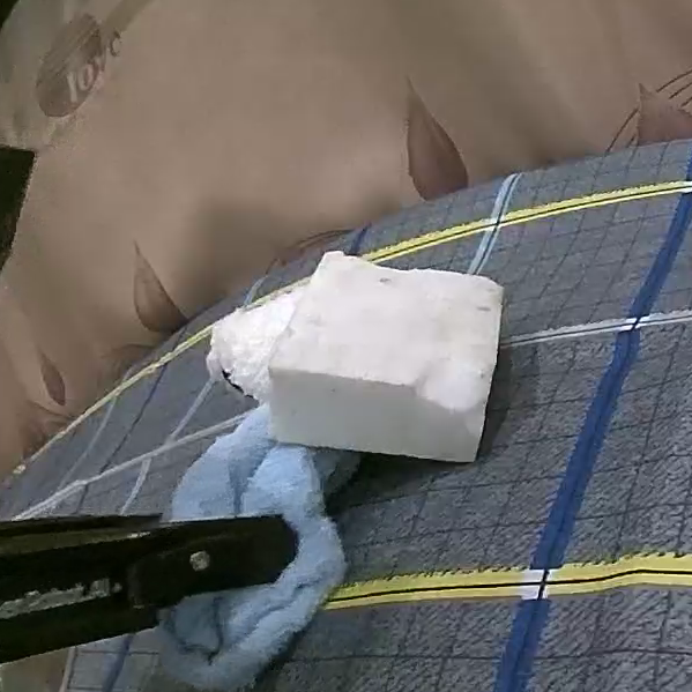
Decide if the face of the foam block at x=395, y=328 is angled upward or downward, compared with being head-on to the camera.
upward
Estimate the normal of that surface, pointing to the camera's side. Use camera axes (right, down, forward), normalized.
(0.09, -0.79, -0.61)
